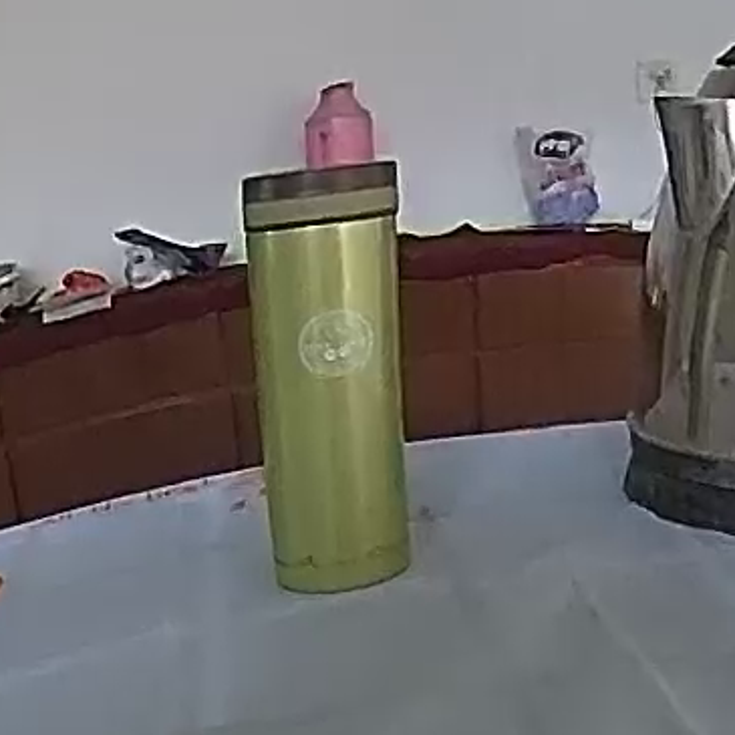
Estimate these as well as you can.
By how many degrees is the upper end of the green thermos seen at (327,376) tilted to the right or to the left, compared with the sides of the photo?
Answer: Left by 3 degrees.
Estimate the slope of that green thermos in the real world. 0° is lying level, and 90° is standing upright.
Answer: 89 degrees.
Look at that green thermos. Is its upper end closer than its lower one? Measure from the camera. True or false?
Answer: True.
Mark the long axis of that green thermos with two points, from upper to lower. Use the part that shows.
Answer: (319,164) and (343,592)
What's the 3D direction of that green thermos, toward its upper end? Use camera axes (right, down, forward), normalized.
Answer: (-0.07, -0.98, -0.18)
